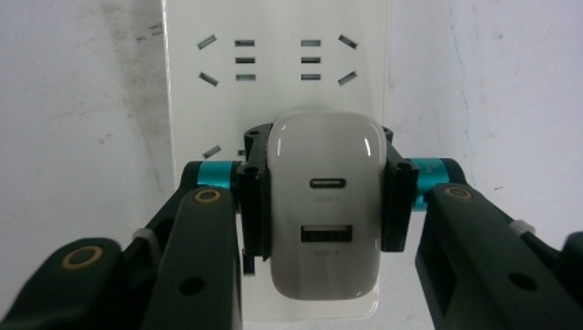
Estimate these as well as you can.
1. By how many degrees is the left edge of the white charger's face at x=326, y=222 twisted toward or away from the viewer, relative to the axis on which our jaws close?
0 degrees
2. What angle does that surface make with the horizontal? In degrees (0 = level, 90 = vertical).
2 degrees
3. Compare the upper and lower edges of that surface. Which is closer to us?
The upper edge
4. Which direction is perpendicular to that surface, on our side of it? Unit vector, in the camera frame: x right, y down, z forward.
(0.00, 0.18, -0.98)
